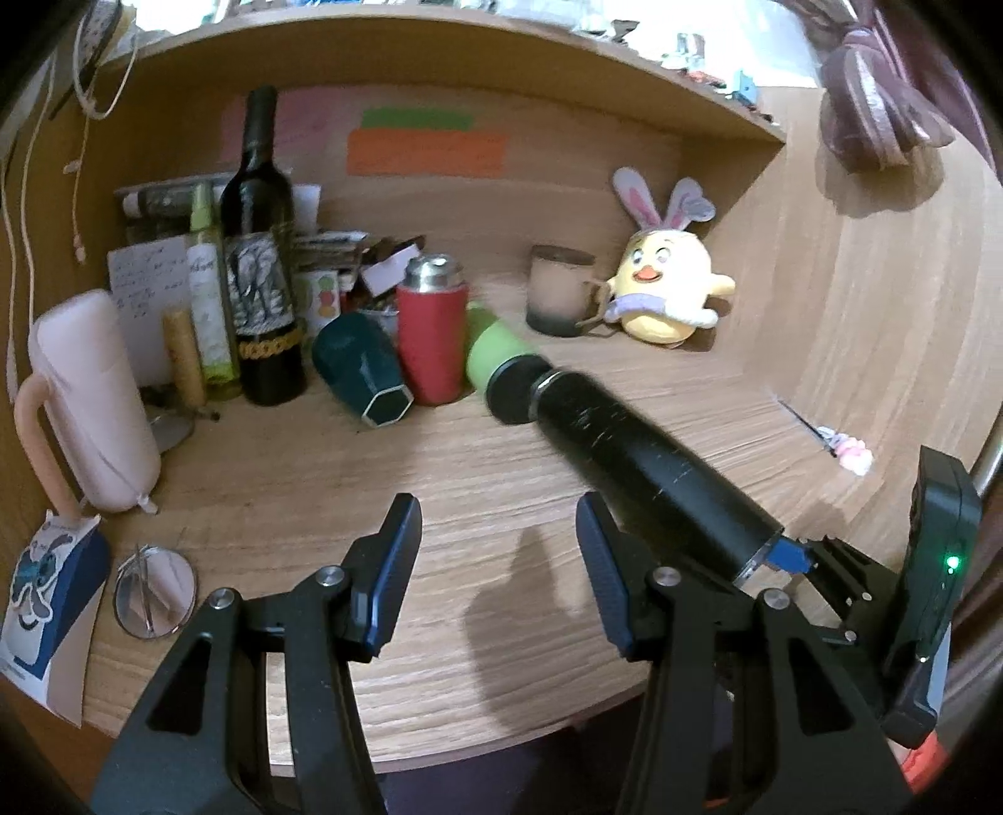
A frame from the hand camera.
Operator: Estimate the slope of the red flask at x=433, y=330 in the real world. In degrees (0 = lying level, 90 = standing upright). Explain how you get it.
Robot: Ends: upper x=433, y=255; lower x=434, y=406
Axis, lower to upper (right, down, forward): x=0.05, y=-0.88, z=-0.48
Up: x=0.08, y=-0.85, z=-0.51
Result: 87 deg
